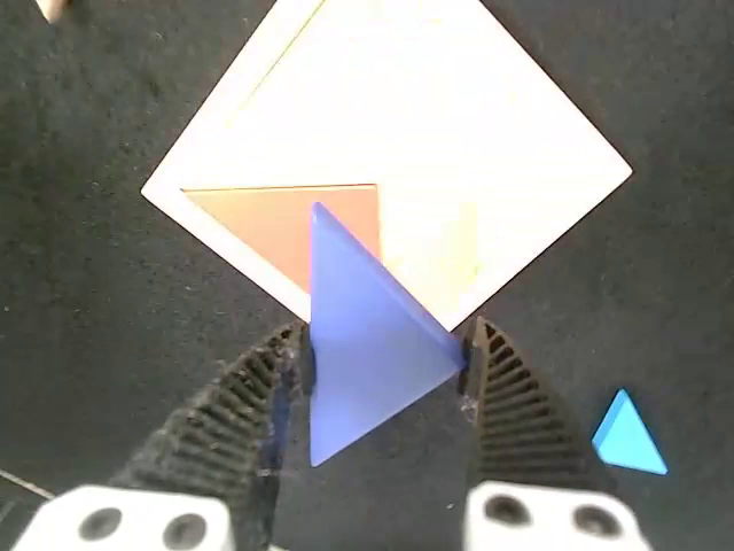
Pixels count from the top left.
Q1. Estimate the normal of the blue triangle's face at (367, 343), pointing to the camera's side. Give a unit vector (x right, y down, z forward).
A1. [-0.20, 0.35, -0.91]

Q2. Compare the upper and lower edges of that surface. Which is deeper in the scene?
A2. The lower edge

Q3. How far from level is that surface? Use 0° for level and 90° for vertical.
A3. 13°

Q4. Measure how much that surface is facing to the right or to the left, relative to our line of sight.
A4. To the left by 13°

